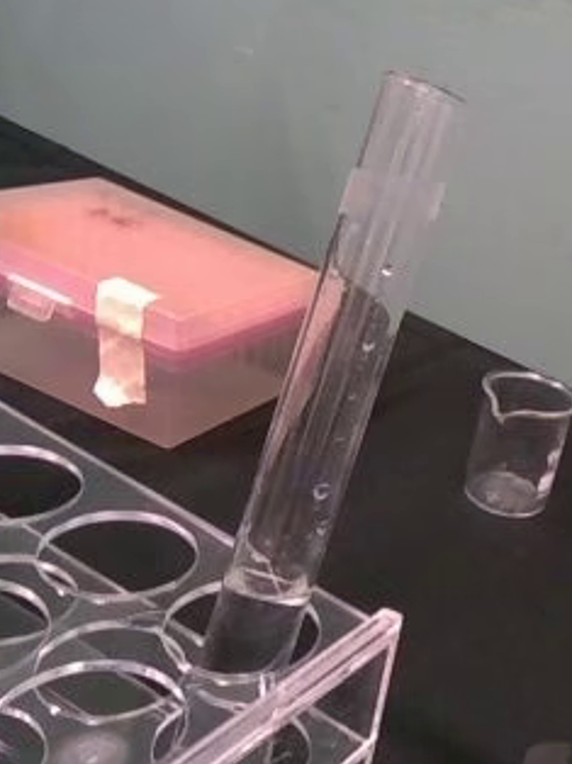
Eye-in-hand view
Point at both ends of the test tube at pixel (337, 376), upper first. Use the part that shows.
(432, 86) and (241, 676)
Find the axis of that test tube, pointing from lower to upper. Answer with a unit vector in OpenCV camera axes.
(0.28, -0.93, -0.26)
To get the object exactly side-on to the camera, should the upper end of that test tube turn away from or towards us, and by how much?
turn it away from us by 15°
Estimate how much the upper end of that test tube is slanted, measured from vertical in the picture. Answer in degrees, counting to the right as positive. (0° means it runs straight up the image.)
18
